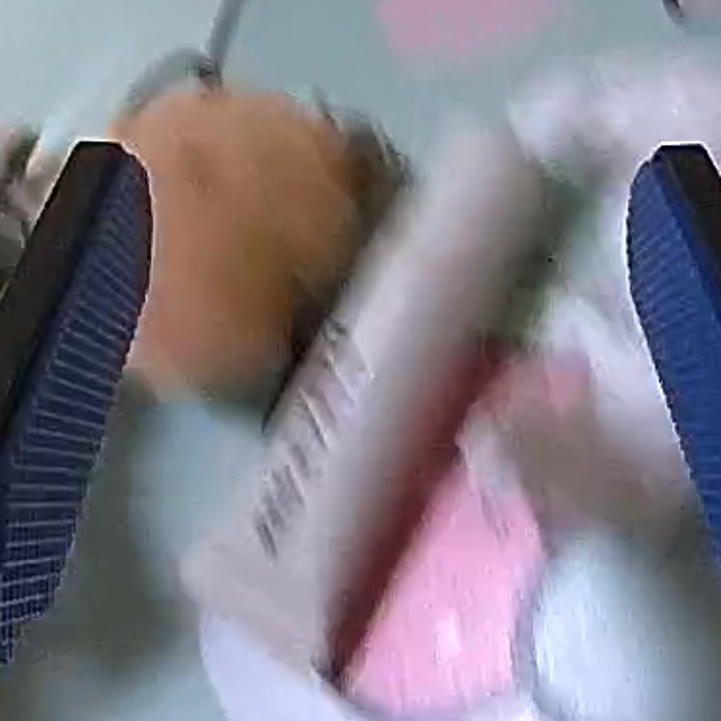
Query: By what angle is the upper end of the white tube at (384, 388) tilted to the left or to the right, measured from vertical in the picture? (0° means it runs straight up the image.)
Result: 28° right
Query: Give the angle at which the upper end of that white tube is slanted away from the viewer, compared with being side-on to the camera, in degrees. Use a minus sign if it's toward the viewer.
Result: 0
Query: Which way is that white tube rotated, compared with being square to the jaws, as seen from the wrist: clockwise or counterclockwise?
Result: CW
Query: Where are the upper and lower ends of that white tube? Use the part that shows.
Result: (515, 129) and (245, 639)
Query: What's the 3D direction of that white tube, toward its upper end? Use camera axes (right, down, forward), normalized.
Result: x=0.46, y=-0.89, z=0.01
